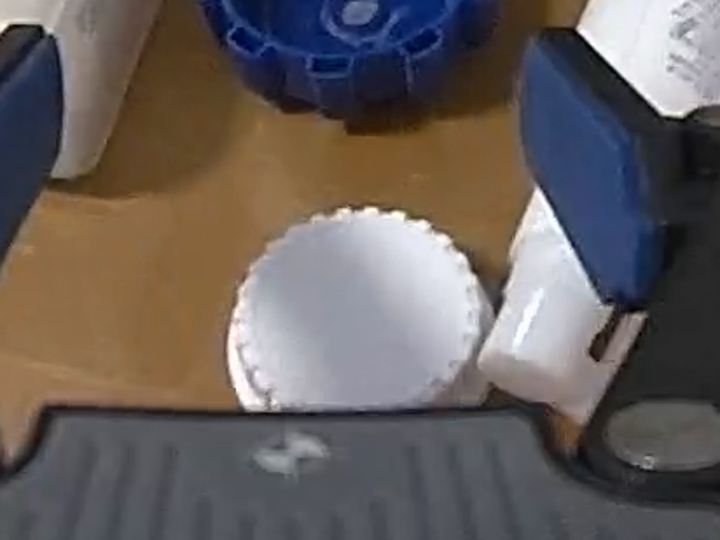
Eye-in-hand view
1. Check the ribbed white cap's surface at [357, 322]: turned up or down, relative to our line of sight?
up
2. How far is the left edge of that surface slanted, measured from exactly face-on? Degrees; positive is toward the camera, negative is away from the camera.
-6
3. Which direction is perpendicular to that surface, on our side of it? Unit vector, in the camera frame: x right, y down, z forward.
(-0.10, -0.43, -0.90)
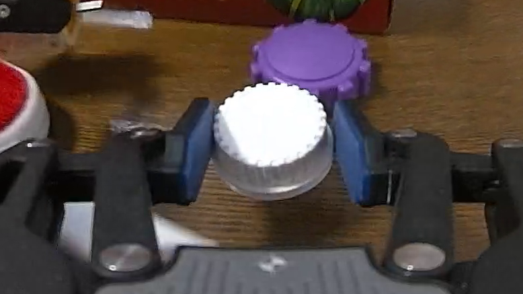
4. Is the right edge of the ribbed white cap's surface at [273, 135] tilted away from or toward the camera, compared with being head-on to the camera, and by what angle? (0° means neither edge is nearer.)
7 deg toward the camera
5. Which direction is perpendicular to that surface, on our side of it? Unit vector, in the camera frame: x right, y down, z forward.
(-0.11, -0.61, -0.79)
